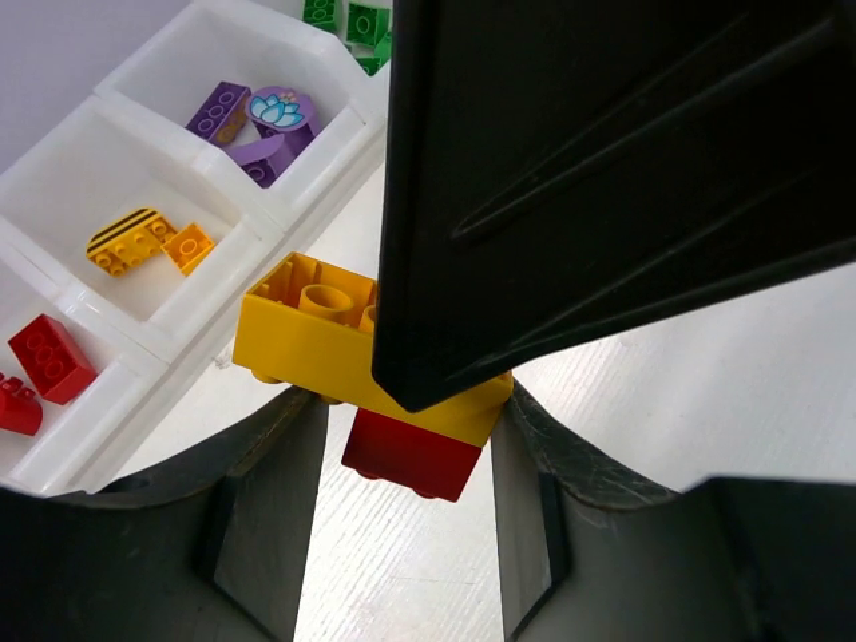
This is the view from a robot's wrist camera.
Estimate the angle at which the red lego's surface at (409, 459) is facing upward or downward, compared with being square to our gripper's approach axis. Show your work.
Normal (right, down, forward): x=-0.11, y=0.35, z=-0.93
Fingers: x=0.00, y=-0.76, z=0.65
Result: Up by 29 degrees.
